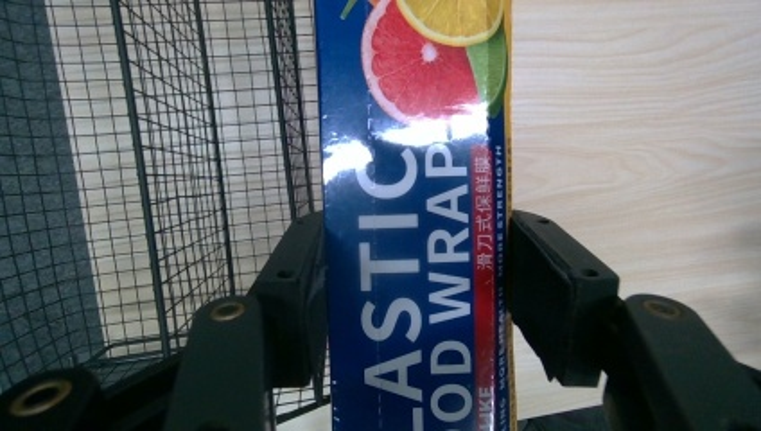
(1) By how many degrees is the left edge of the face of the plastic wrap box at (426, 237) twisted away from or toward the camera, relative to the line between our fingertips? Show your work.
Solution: Normal (right, down, forward): x=-0.01, y=0.03, z=-1.00
Line between the fingertips: x=1.00, y=0.00, z=0.00
Result: 1° away from the camera
